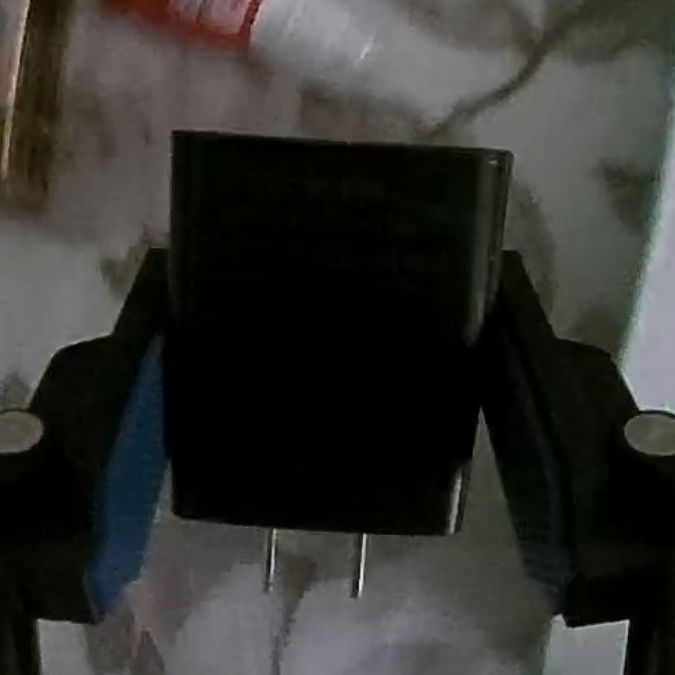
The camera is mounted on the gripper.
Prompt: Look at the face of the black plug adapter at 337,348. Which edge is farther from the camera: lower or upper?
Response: The lower edge.

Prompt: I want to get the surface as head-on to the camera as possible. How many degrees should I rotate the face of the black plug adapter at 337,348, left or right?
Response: Turn it 1° right.

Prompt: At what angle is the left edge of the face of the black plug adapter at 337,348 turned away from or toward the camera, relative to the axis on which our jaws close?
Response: 2° away from the camera.

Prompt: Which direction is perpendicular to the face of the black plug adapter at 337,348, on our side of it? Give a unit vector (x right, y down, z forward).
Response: (-0.01, 0.40, -0.92)

